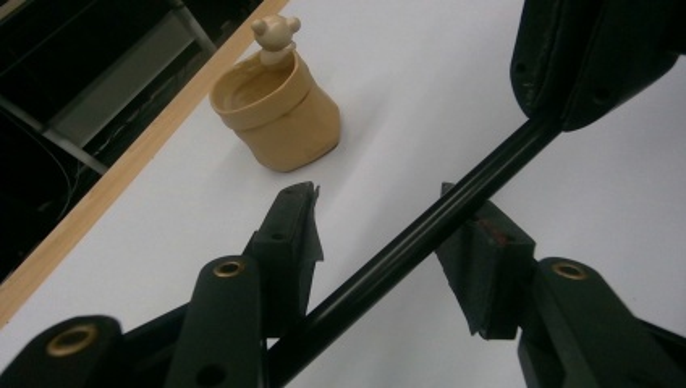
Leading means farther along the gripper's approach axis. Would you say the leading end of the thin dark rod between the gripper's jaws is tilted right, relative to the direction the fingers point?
Yep
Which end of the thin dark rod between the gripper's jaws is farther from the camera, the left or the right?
The right end
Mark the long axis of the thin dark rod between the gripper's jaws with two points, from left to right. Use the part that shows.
(x=265, y=378) and (x=558, y=116)
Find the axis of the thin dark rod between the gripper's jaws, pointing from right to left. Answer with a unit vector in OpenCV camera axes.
[-0.76, 0.64, -0.11]
